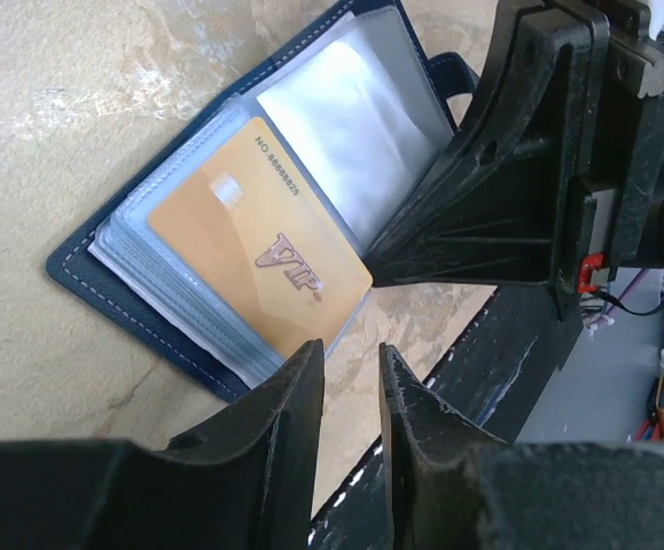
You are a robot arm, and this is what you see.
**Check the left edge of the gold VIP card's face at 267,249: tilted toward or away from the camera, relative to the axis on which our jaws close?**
toward

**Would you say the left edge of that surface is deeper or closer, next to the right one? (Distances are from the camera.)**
closer

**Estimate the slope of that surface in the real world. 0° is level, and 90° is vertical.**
1 degree

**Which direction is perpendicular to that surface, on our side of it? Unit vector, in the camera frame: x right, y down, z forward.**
x=0.64, y=0.07, z=-0.76

